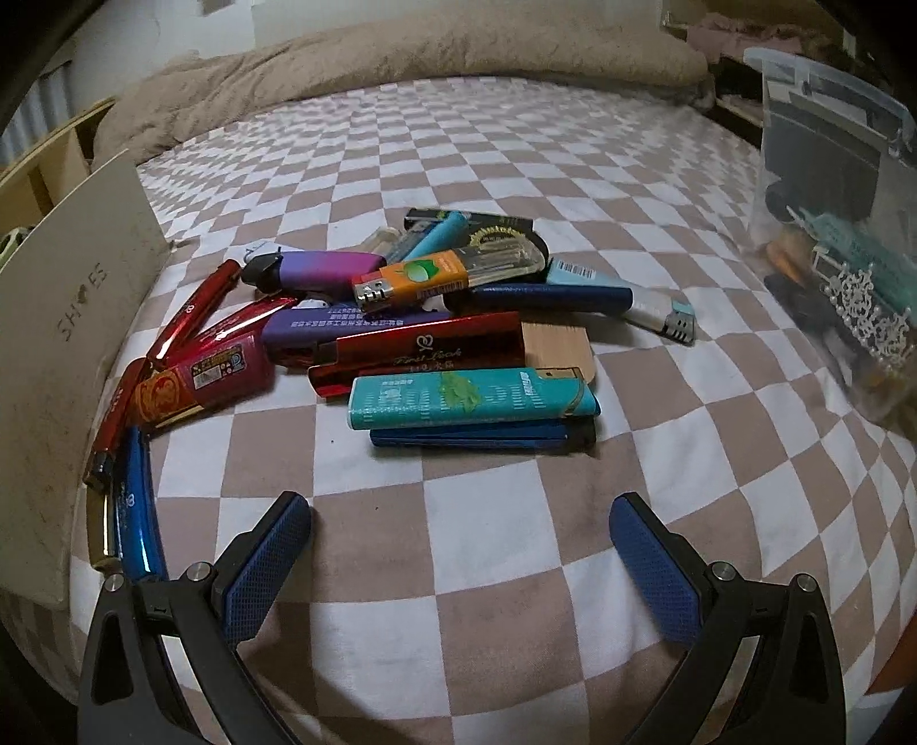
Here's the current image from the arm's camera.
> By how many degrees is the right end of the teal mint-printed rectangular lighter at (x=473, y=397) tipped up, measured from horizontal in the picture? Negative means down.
3
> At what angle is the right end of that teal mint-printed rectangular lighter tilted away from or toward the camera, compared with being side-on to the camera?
4° away from the camera
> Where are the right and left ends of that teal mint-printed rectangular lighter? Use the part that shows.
(x=598, y=390) and (x=348, y=404)
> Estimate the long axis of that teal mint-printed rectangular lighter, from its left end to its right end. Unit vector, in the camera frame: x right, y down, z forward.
[1.00, -0.05, 0.03]
